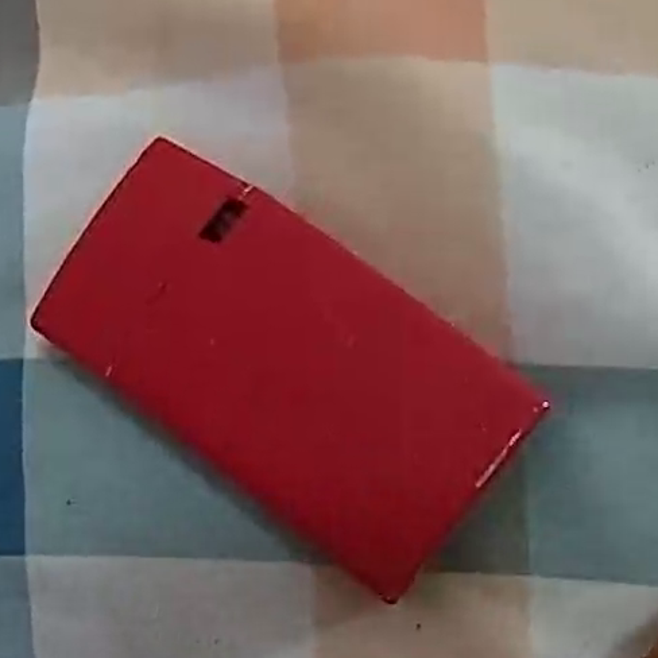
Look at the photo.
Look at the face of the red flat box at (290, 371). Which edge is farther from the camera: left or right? left
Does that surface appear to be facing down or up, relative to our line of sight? up
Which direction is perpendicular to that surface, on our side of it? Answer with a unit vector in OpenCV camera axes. (-0.18, -0.20, -0.96)
